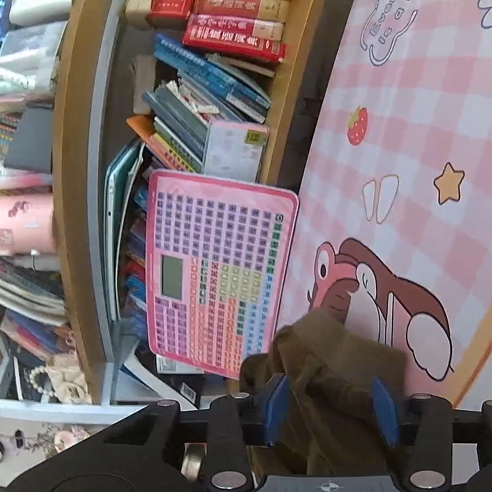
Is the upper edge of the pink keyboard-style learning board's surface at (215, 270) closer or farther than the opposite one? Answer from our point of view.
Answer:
Closer.
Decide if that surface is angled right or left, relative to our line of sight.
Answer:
Left.
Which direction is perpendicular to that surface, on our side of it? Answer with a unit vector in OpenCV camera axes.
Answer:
(-0.30, 0.30, -0.91)
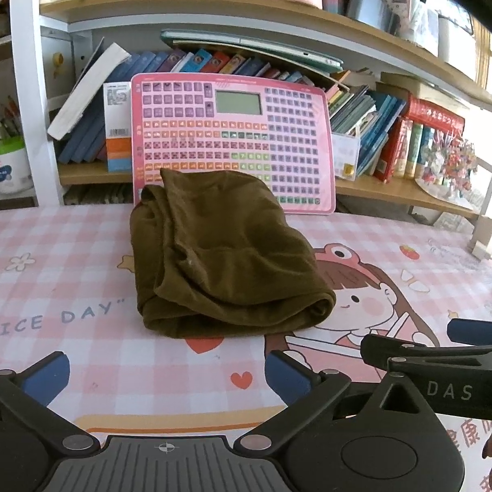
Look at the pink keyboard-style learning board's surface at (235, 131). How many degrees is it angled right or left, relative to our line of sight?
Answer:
16 degrees right.
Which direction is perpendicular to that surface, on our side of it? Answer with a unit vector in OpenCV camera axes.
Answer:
(0.30, 0.11, -0.95)
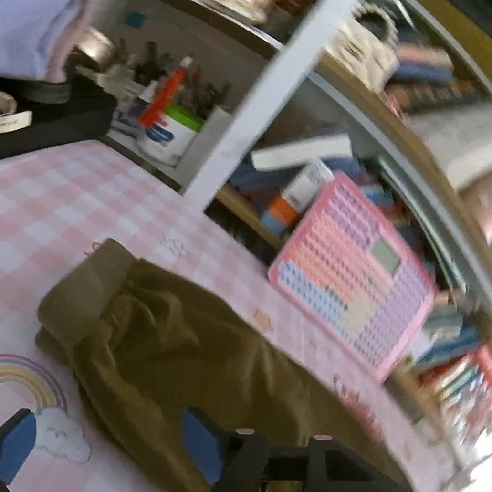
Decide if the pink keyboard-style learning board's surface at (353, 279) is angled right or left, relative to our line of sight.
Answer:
Right.
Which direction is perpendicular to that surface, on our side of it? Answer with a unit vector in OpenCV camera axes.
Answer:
(0.25, 0.05, -0.97)
